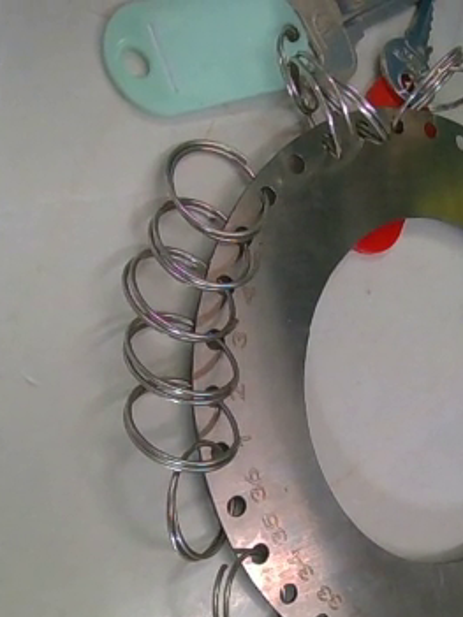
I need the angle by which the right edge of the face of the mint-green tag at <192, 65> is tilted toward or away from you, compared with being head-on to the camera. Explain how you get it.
Normal (right, down, forward): x=0.50, y=-0.17, z=-0.85
Result: 31 degrees away from me
